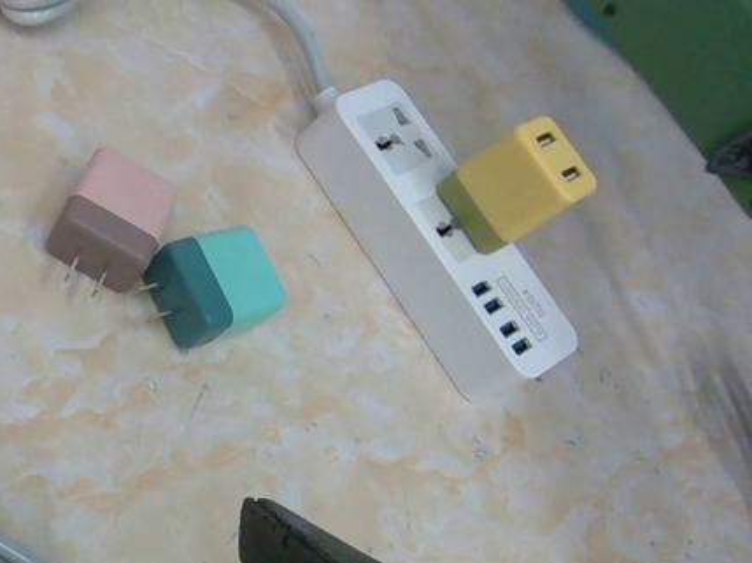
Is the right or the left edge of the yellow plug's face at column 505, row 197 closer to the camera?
Right
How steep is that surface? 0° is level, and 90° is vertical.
89°
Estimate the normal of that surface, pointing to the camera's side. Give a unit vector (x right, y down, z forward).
[-0.56, 0.32, -0.76]
